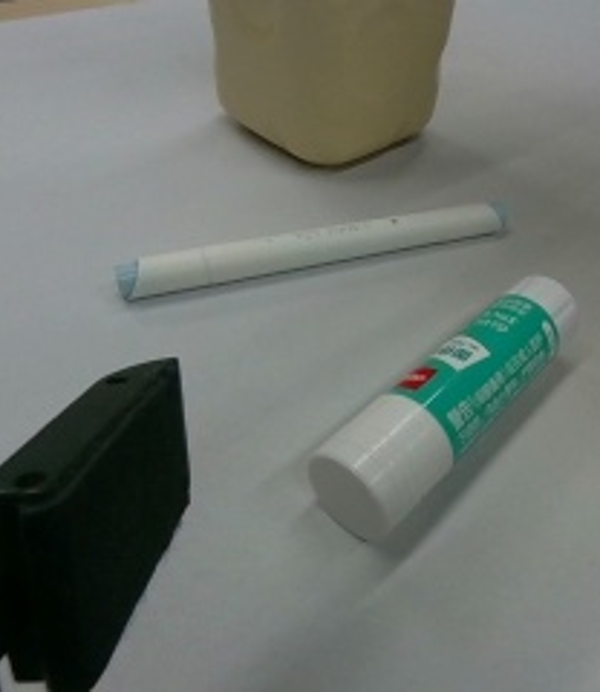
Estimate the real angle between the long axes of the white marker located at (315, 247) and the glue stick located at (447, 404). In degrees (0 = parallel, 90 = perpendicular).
25°
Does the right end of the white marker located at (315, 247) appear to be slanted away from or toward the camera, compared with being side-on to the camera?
Away from the camera
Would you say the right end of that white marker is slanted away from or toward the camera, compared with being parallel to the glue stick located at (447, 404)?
Toward the camera
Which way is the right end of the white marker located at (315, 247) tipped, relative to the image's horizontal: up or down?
Up
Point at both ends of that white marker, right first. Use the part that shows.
(506, 214) and (117, 282)
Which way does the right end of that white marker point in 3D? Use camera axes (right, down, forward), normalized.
[0.95, -0.22, 0.24]
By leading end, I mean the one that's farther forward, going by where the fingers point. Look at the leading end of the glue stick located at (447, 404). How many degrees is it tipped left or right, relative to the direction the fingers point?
Right by 43°
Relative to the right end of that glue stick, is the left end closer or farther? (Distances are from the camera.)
Closer
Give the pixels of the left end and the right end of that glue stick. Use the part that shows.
(330, 515) and (566, 292)
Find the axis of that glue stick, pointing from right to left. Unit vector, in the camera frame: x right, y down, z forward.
[-0.72, 0.51, -0.48]
